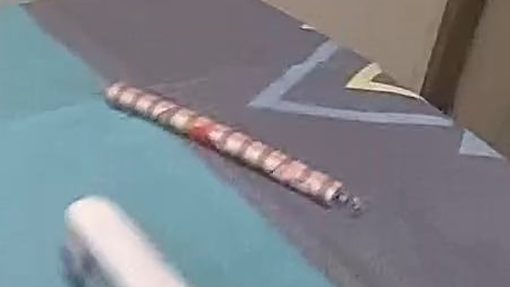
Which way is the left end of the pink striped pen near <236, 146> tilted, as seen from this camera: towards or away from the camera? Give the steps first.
Ends: left <107, 87>; right <361, 212>
Axis, right to left (right, down, forward): [-0.81, -0.41, 0.43]
Result: away from the camera
